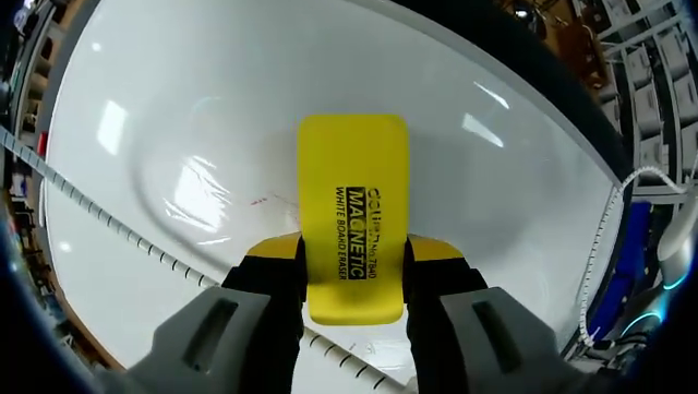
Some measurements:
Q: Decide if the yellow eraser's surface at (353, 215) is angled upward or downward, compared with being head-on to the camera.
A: down
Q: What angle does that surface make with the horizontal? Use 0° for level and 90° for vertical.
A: 5 degrees
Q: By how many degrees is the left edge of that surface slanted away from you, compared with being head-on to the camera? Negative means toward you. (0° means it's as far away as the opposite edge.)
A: -1
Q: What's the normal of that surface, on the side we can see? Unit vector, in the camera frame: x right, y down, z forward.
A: (-0.01, 0.16, -0.99)
